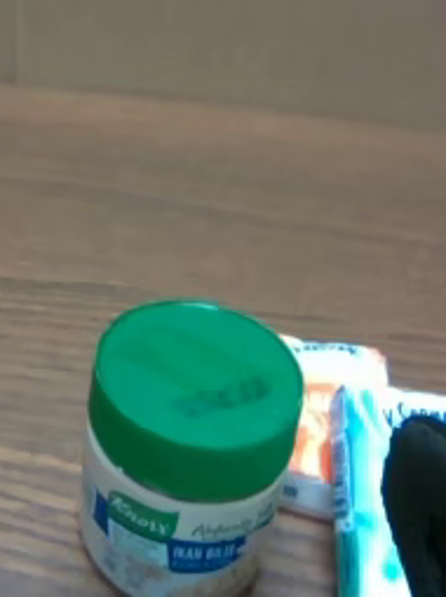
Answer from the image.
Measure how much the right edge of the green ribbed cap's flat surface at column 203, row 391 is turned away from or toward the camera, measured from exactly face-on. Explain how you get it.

Normal (right, down, forward): [0.16, -0.73, -0.67]
Result: away from the camera by 11 degrees

